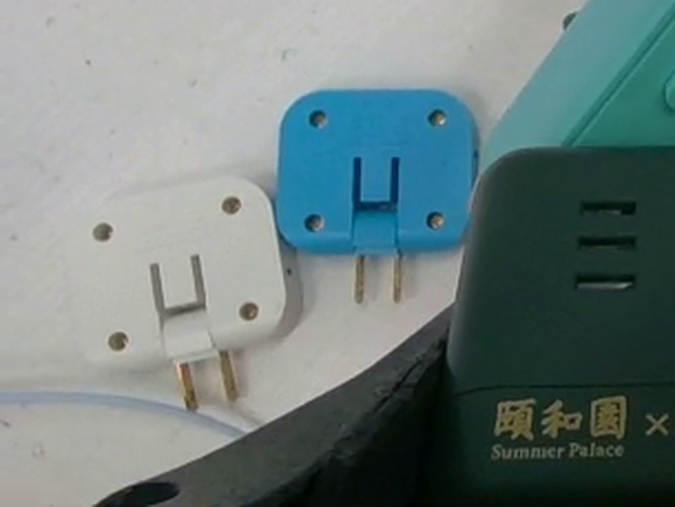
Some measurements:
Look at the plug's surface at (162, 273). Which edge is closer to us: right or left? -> right
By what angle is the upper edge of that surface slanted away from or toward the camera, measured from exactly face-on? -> 4° away
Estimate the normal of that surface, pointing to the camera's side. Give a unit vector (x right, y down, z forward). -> (-0.28, -0.08, -0.96)
